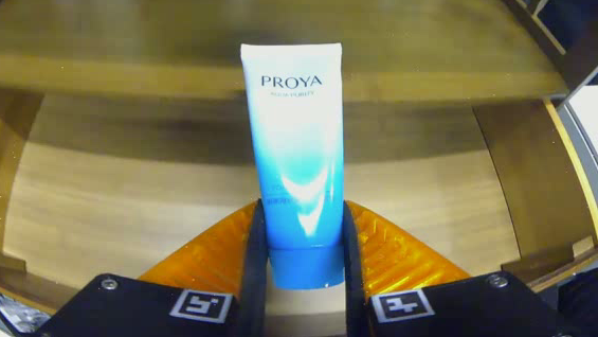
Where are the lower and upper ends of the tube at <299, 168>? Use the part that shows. <307, 290> and <293, 44>
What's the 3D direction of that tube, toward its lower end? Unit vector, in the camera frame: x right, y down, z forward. x=0.05, y=0.95, z=0.31
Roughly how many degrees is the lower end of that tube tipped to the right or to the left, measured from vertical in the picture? 3° right.
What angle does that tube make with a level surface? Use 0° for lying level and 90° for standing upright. 38°.
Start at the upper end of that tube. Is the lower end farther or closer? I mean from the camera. Farther.
